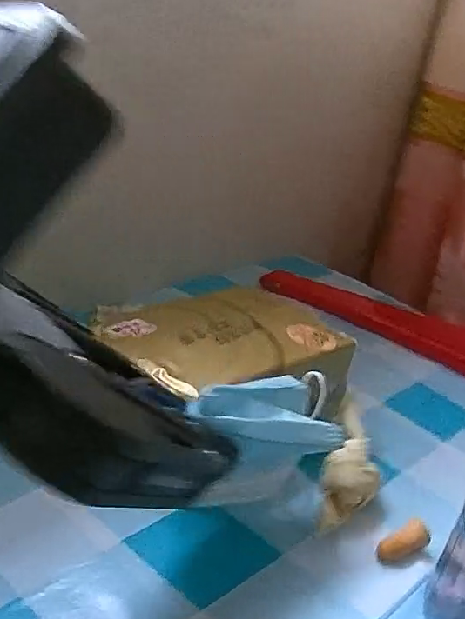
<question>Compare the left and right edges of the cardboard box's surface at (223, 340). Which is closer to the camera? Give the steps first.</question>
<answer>Normal (right, down, forward): (0.15, -0.89, -0.42)
Result: left</answer>
